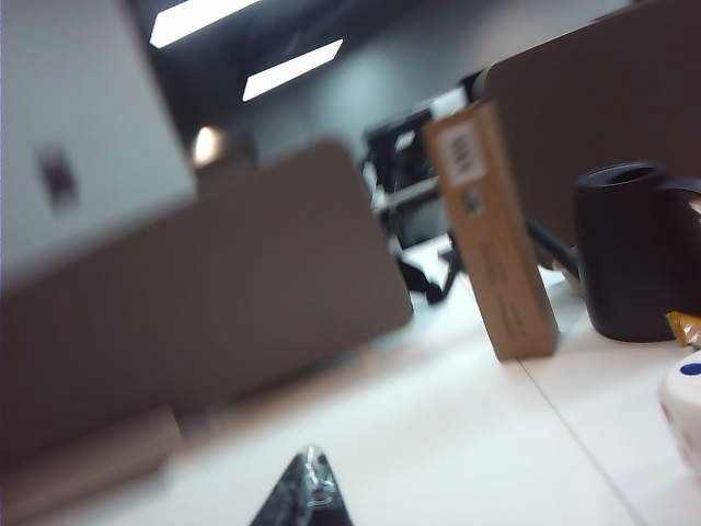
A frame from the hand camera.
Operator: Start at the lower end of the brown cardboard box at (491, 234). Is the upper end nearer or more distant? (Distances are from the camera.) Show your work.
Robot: Ends: upper (453, 112); lower (531, 358)
Axis, lower to upper (right, down, forward): x=-0.34, y=-0.92, z=-0.17
Result: nearer
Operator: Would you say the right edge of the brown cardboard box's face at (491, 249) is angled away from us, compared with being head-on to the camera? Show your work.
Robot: Normal (right, down, forward): x=-0.47, y=0.33, z=-0.82
Result: no
